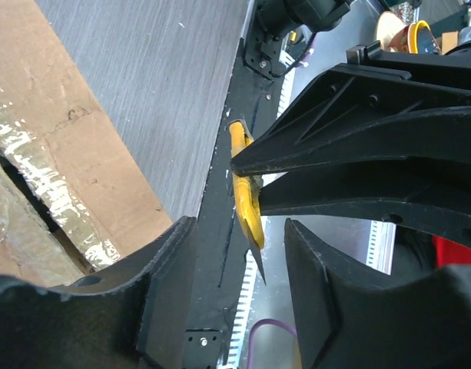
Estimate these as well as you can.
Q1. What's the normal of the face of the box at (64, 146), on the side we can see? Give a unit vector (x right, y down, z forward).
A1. [0.54, 0.00, -0.84]

